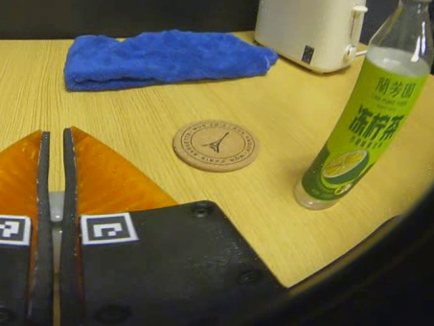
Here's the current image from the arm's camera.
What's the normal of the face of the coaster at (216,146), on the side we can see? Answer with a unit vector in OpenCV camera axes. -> [0.23, -0.70, -0.68]
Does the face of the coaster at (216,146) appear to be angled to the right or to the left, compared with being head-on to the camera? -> to the right
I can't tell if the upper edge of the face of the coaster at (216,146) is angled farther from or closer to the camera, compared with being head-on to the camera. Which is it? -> farther from the camera
